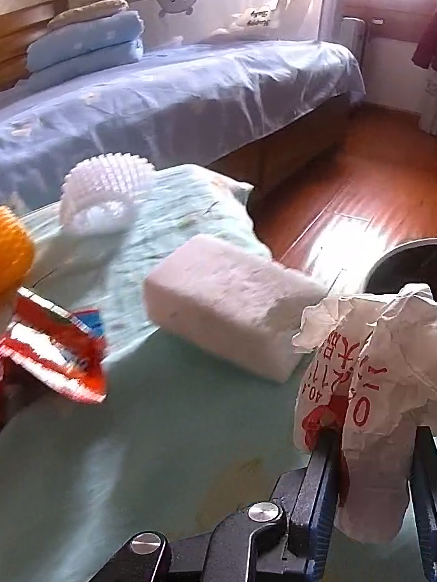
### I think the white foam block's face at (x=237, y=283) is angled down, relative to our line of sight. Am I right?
No.

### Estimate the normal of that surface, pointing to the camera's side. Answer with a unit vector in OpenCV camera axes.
(-0.02, -0.73, -0.69)

